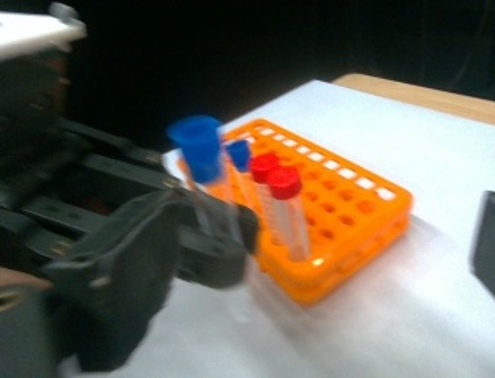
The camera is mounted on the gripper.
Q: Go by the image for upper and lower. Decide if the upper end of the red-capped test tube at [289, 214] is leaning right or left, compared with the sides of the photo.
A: left
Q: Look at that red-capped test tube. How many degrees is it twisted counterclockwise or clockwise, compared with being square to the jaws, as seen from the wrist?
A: counterclockwise by 10°
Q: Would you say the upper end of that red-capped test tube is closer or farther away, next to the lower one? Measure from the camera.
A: closer
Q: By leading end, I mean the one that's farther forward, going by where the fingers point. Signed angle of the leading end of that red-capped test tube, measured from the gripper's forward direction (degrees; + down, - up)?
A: 65
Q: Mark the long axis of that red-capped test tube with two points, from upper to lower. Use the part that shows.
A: [279, 167] and [300, 260]
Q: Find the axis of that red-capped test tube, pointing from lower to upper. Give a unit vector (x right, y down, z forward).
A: x=-0.23, y=-0.72, z=-0.65
